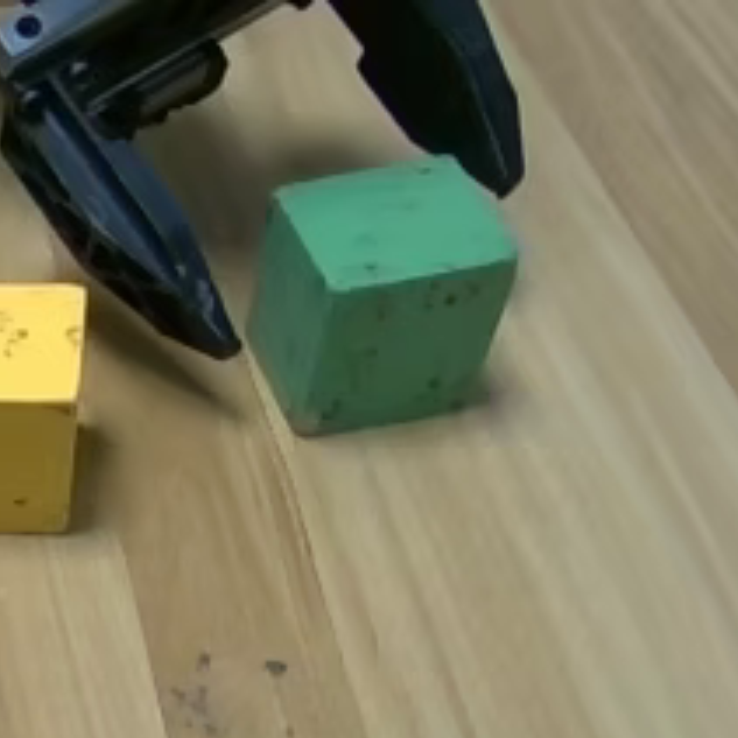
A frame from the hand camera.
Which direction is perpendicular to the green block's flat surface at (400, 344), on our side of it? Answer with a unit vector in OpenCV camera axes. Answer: [0.38, 0.60, -0.70]
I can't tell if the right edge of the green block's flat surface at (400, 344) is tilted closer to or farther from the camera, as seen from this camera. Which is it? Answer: Farther from the camera
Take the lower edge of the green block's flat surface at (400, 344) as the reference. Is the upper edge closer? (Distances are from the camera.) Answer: Yep
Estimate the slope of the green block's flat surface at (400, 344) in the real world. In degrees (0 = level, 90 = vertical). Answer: 89°
